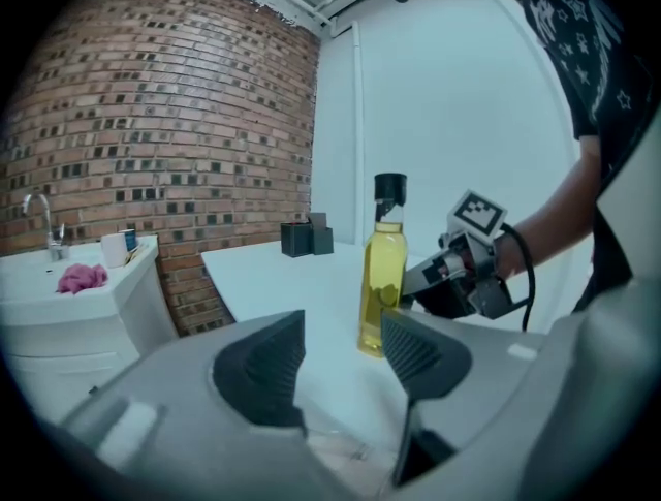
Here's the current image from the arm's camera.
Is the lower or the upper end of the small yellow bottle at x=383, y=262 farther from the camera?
Lower.
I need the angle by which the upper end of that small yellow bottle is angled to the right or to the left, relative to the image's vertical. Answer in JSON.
{"direction": "right", "degrees": 9}
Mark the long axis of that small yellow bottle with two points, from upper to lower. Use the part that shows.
x=393, y=173 and x=365, y=354
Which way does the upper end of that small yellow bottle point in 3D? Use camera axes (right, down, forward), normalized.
(0.07, -0.96, -0.26)
